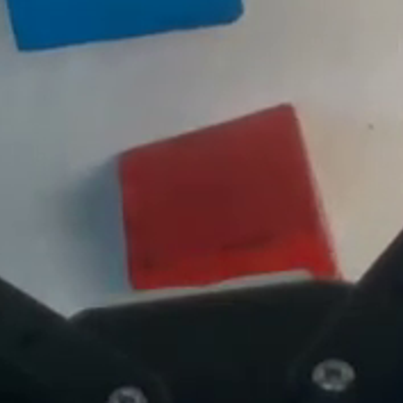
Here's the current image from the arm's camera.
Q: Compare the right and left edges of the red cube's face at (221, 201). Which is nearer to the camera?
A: The right edge.
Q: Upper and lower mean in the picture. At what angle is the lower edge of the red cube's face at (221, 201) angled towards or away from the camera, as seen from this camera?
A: 46° towards the camera.
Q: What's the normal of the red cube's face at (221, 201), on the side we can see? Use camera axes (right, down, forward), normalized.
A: [-0.26, -0.69, -0.67]
